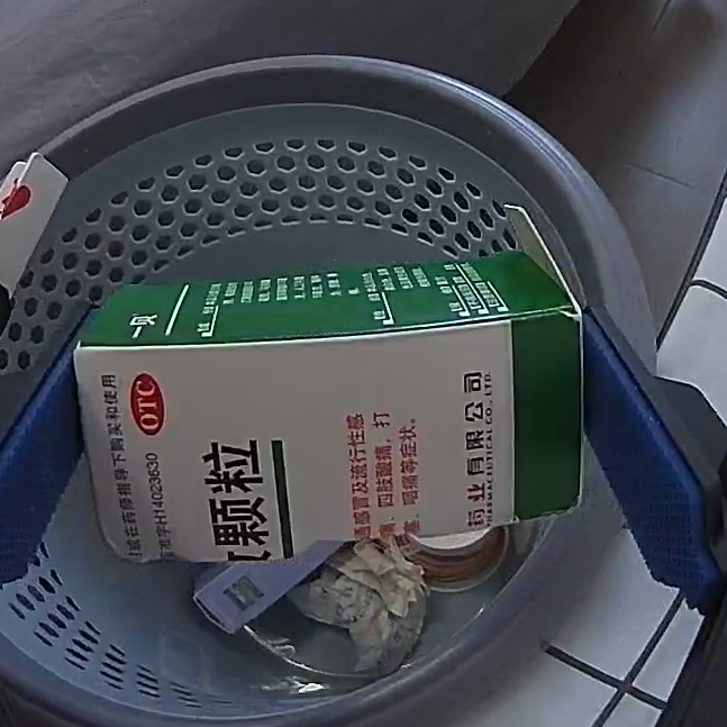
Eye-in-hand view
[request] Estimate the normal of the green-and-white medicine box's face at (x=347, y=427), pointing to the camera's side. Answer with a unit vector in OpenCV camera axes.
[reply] x=0.06, y=0.22, z=-0.97
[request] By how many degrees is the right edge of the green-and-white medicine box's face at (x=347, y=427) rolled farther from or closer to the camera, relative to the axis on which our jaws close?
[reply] Farther by 1 degree.
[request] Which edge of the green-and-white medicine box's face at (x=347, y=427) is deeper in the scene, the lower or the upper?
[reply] Lower.
